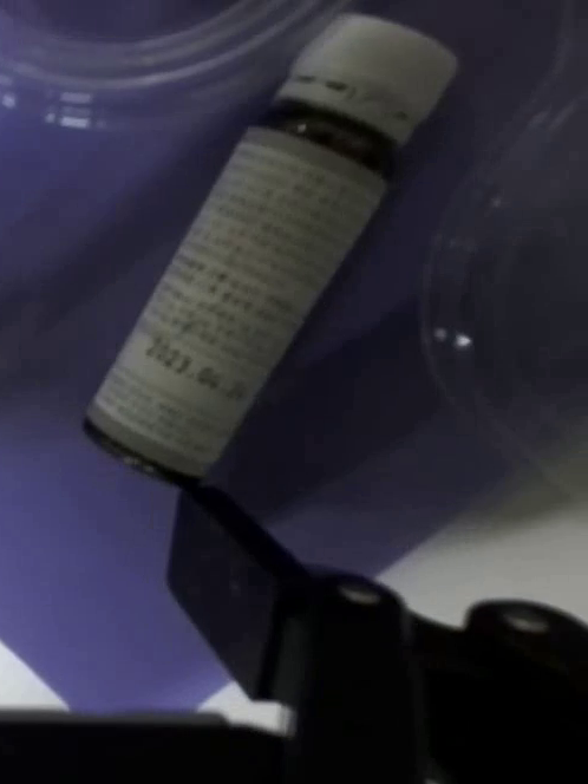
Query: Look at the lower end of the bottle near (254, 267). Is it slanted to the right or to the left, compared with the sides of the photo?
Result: Left.
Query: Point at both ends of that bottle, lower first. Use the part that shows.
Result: (129, 463) and (406, 28)
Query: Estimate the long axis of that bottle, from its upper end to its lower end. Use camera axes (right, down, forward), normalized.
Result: (-0.51, 0.86, -0.01)
